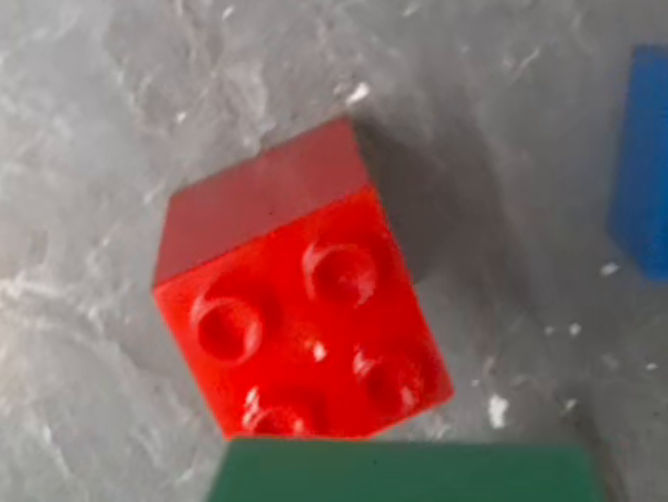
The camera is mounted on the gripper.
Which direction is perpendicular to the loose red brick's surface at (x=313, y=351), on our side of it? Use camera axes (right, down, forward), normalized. (0.07, 0.26, -0.96)
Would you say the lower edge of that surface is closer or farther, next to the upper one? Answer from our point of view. Farther
